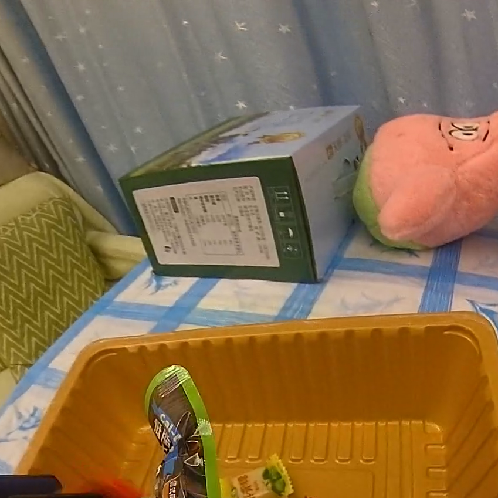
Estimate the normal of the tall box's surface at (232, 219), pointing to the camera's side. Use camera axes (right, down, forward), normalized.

(-0.44, 0.45, -0.78)

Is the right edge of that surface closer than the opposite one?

Yes

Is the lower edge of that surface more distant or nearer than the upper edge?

More distant

